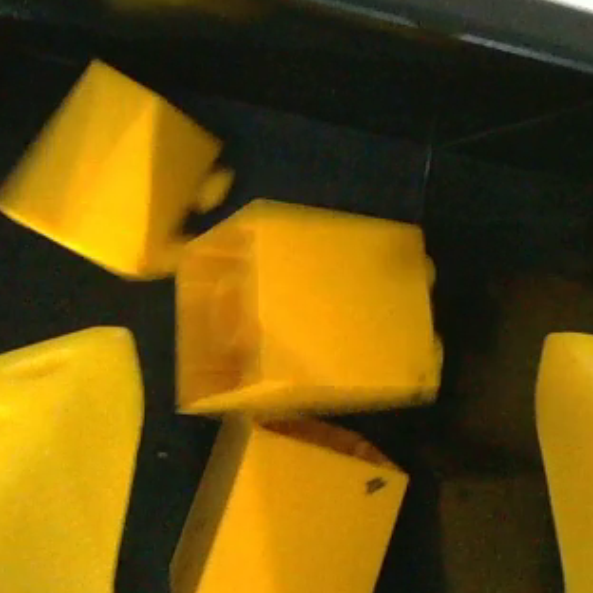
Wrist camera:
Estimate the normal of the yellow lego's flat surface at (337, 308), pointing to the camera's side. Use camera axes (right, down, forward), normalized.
[0.47, -0.11, -0.87]
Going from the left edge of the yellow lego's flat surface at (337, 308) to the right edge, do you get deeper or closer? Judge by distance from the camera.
deeper
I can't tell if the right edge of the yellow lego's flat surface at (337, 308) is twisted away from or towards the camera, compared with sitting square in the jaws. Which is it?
away from the camera
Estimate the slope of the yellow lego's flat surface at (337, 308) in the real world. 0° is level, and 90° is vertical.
20°
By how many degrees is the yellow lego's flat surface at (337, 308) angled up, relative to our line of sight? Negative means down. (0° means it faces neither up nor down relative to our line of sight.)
6
